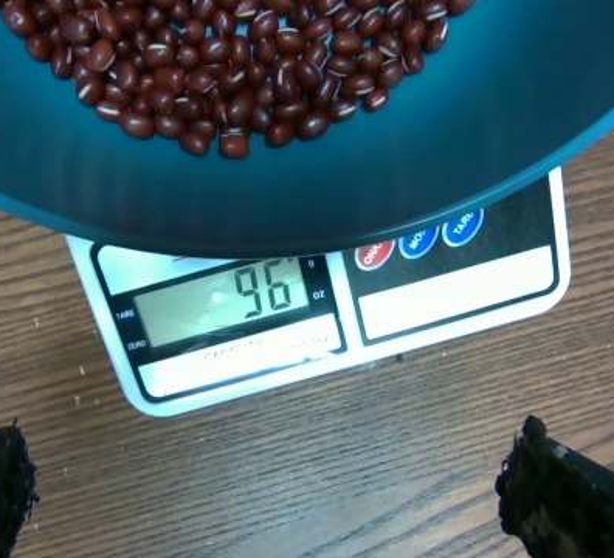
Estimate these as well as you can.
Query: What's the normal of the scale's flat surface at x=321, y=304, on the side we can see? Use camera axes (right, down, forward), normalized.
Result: [0.14, 0.23, -0.96]
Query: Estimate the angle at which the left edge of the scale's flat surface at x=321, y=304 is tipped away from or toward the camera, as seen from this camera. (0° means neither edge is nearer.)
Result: 10 degrees toward
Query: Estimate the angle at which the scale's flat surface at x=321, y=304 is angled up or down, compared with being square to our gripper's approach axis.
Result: 13 degrees up
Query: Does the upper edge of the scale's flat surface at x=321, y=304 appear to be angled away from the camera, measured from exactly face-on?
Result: no
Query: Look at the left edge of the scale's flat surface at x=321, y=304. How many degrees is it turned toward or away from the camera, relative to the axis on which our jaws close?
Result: 5 degrees toward
